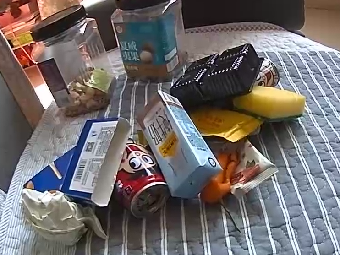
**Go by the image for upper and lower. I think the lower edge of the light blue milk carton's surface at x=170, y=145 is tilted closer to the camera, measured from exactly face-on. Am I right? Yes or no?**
Yes

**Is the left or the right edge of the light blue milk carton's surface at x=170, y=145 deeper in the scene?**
Left

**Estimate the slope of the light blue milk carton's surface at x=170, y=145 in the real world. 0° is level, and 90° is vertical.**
41 degrees

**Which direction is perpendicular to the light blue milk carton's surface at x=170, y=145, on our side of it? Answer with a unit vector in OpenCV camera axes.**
x=-0.70, y=-0.28, z=-0.66

